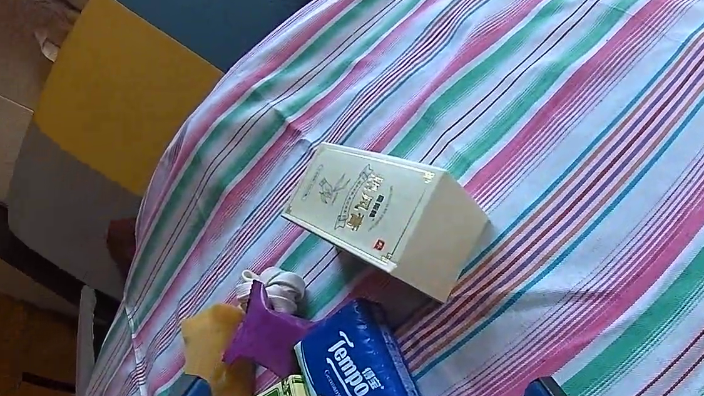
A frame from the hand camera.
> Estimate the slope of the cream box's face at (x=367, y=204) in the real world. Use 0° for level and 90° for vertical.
1°
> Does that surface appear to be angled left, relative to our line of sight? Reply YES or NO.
YES
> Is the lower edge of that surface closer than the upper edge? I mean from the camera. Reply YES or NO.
YES
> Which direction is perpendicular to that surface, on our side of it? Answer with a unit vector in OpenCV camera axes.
x=-0.64, y=-0.42, z=-0.65
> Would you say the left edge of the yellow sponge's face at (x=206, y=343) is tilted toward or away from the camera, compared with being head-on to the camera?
away
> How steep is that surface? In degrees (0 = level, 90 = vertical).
11°
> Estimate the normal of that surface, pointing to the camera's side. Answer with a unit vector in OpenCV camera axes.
x=-0.52, y=-0.35, z=-0.78
